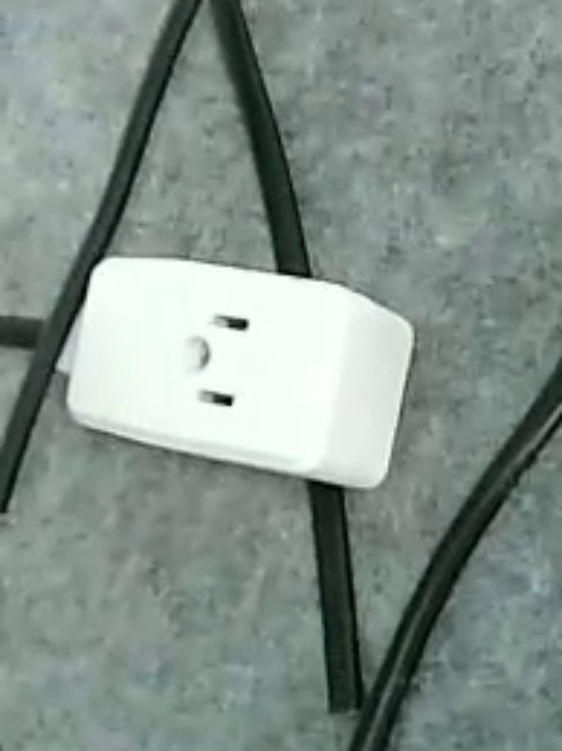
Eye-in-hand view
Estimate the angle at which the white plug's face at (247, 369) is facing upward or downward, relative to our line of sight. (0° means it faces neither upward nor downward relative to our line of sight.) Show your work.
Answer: Normal (right, down, forward): x=-0.58, y=-0.24, z=-0.78
Result: 17° up
